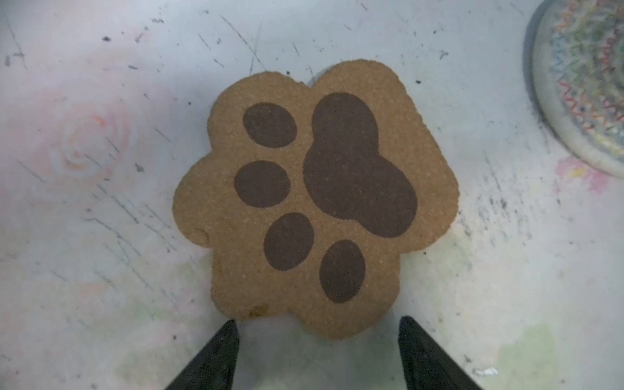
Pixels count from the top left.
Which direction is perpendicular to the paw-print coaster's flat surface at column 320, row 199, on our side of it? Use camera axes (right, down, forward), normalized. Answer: (0.02, -0.13, -0.99)
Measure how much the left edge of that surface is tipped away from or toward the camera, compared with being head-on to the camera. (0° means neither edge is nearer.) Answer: Toward the camera by 3°.
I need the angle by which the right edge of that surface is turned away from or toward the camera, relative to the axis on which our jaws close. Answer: Away from the camera by 2°.
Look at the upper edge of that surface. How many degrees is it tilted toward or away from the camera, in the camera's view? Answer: Away from the camera by 7°.
